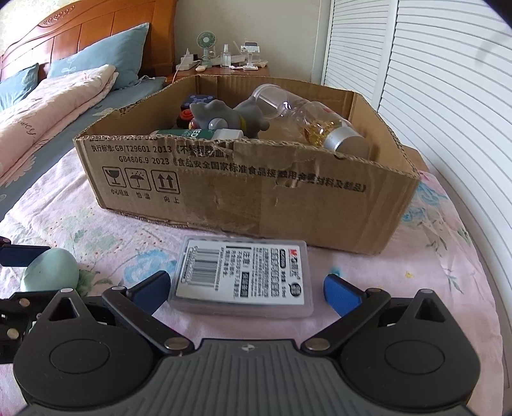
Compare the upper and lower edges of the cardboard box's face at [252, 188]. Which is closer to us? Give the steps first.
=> Normal (right, down, forward): (-0.18, 0.64, -0.75)
Result: Upper.
